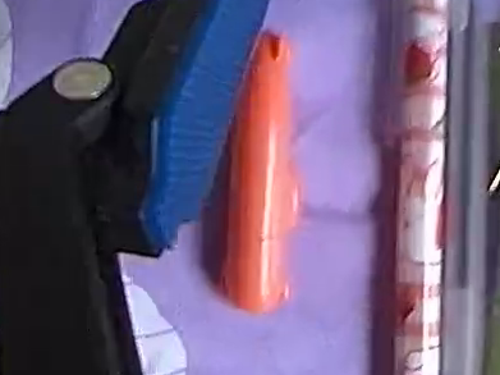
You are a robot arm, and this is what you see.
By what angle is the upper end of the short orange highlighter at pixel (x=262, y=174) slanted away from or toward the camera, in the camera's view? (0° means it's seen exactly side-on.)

0°

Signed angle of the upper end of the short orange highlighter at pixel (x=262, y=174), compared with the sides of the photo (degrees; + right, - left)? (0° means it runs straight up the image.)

3

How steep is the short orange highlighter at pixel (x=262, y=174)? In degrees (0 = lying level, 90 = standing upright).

2°

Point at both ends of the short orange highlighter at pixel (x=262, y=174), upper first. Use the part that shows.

(x=271, y=31) and (x=256, y=315)

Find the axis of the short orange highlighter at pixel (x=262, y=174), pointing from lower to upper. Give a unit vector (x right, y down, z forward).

x=0.08, y=-1.00, z=-0.02

